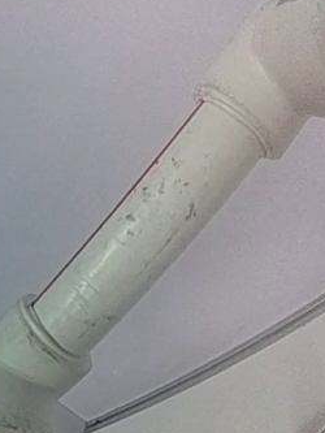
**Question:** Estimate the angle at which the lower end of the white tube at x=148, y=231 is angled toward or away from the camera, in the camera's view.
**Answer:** Away by 3°

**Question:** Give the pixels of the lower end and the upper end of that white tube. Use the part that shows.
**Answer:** x=53, y=337 and x=238, y=119

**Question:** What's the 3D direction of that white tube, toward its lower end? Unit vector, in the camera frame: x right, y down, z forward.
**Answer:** x=-0.65, y=0.76, z=0.01

